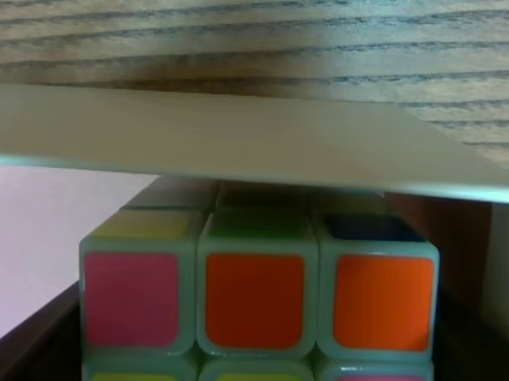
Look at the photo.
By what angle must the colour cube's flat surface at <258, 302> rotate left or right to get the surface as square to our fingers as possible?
0°

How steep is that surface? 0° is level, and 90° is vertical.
6°

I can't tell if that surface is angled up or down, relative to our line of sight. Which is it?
down

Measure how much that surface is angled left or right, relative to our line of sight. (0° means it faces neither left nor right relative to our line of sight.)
right by 1°

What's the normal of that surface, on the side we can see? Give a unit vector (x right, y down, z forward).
x=0.00, y=0.21, z=-0.98

